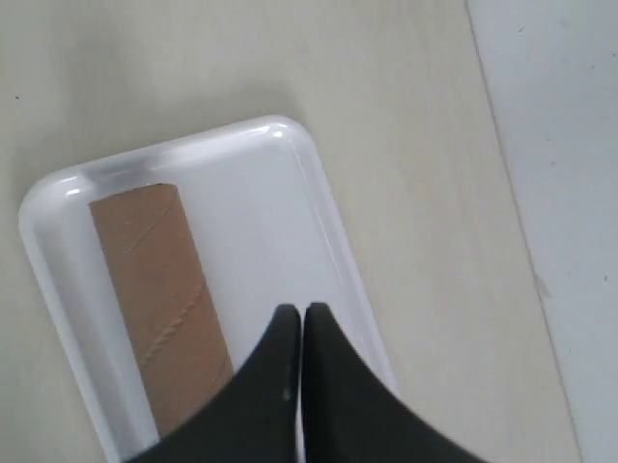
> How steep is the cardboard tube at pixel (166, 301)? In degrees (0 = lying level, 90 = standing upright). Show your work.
Ends: lower (203, 418); upper (130, 190)
Axis, upper to lower (right, down, forward): x=0.30, y=0.95, z=0.05
Up: x=0.39, y=-0.04, z=-0.92
Result: 2°
